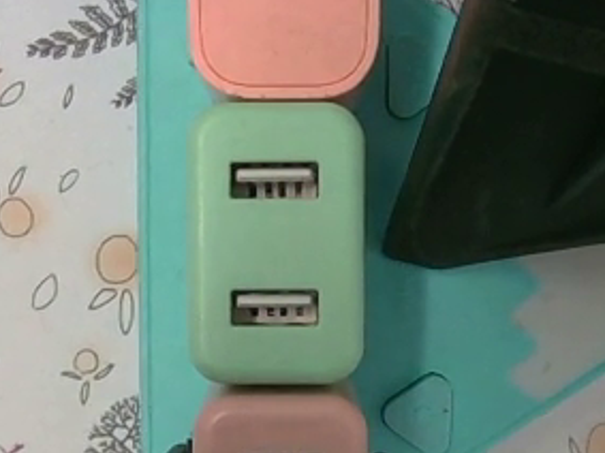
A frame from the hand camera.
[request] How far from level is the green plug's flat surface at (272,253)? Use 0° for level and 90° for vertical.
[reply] 10°
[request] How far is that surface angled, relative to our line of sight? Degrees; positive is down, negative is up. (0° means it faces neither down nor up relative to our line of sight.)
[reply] -2
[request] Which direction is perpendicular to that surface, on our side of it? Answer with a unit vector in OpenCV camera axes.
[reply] (0.02, -0.06, -1.00)
